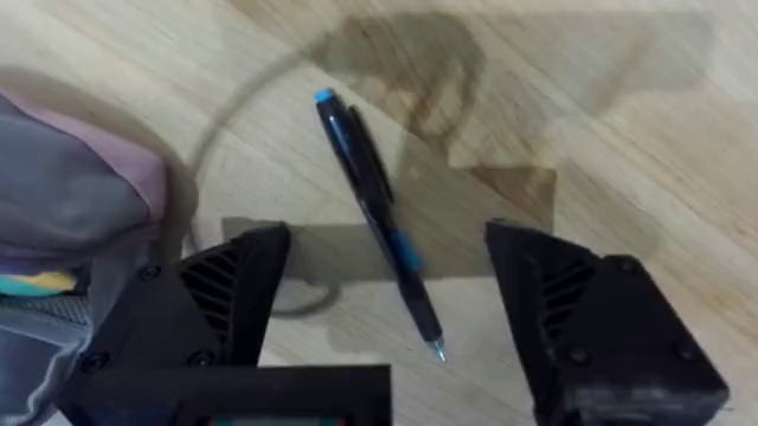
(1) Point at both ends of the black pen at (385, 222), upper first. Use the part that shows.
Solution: (328, 87) and (443, 360)
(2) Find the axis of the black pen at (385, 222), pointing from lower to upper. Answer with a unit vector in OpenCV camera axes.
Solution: [-0.37, -0.88, -0.31]
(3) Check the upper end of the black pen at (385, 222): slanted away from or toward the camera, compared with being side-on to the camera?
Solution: toward the camera
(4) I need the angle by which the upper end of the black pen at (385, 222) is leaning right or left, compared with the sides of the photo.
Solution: left by 23°
